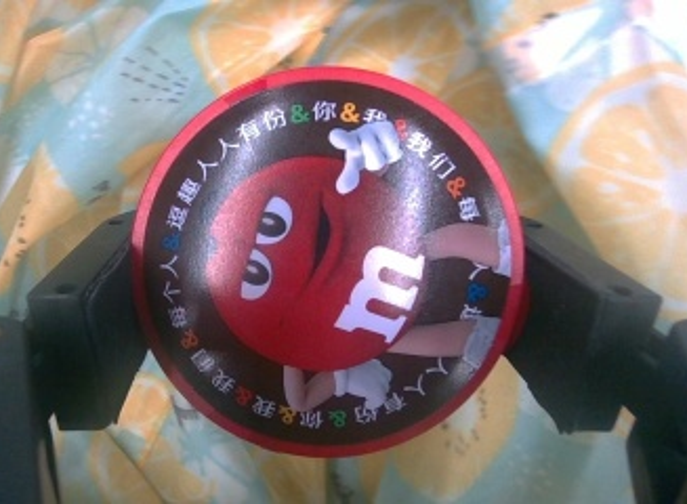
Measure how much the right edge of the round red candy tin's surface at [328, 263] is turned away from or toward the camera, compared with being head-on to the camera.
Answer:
0°
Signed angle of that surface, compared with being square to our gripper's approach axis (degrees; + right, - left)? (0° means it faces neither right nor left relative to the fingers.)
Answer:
-5
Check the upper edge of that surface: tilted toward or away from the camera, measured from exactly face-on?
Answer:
toward the camera
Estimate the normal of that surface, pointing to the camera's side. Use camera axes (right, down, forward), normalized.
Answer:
(0.04, 0.15, -0.99)
